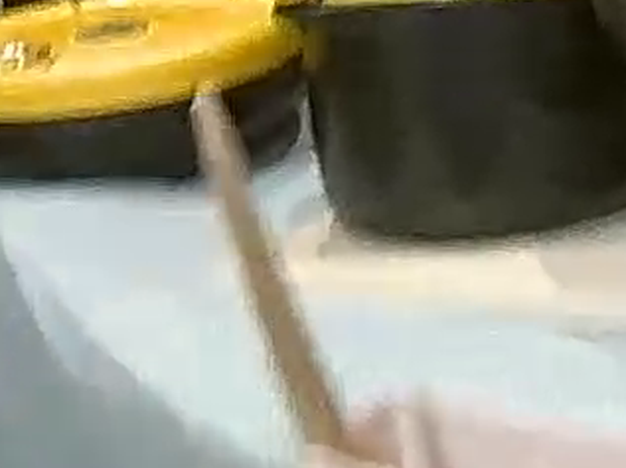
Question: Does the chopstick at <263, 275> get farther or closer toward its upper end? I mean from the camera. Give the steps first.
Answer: Ends: upper <201, 89>; lower <334, 458>
Axis, lower to upper (right, down, forward): [-0.33, -0.93, -0.15]
Result: closer

